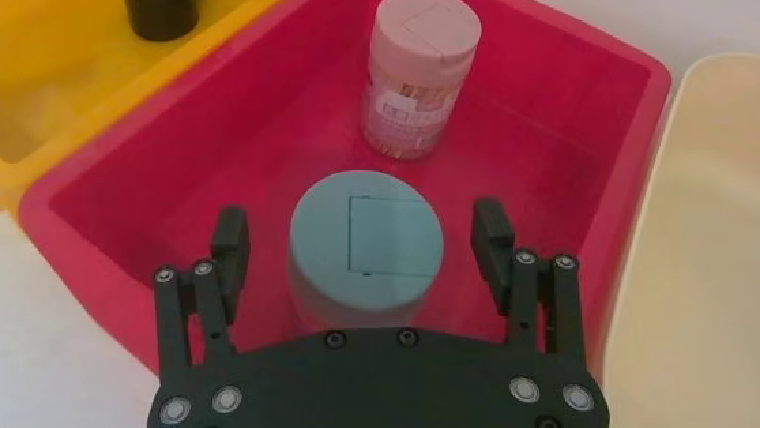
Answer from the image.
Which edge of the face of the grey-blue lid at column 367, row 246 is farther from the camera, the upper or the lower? Upper
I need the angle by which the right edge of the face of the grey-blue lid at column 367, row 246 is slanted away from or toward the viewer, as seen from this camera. 7 deg away
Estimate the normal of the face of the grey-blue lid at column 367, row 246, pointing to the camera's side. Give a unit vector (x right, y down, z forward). x=0.14, y=-0.46, z=-0.88
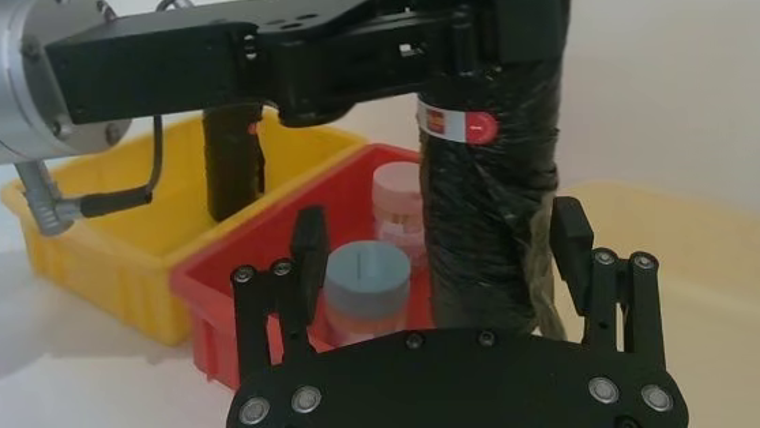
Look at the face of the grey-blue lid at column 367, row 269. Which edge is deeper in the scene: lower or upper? Upper
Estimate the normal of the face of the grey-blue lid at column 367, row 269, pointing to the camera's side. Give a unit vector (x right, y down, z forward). x=0.01, y=-0.82, z=-0.58
